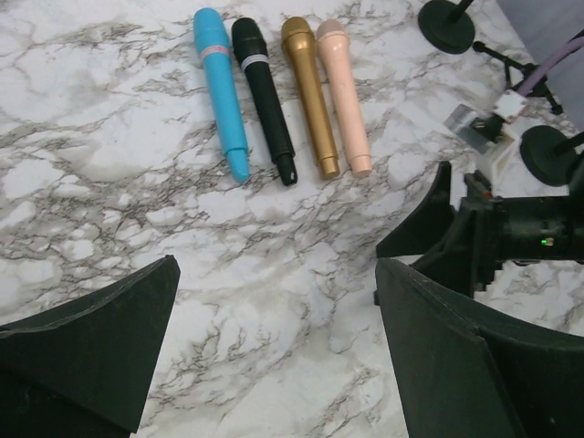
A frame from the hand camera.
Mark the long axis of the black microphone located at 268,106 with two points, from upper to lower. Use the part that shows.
241,18 and 293,184

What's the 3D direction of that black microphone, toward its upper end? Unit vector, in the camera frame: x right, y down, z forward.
(-0.29, -0.94, 0.18)

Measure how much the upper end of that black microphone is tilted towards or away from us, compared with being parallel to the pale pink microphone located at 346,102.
2 deg towards

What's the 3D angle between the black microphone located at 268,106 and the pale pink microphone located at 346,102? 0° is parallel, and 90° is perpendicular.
7 deg

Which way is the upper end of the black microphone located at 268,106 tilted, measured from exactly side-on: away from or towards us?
away

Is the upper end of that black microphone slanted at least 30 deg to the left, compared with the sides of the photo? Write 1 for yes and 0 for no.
0

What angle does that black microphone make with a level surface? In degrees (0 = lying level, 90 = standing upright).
3 deg

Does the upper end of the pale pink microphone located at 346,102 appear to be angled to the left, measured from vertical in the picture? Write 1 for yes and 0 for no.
1

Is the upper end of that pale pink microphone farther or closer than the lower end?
farther

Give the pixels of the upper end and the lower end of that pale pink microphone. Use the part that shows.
327,20 and 363,176

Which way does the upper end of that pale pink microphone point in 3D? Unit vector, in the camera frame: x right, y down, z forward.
(-0.17, -0.96, 0.21)

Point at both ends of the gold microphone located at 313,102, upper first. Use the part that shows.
293,17 and 331,178

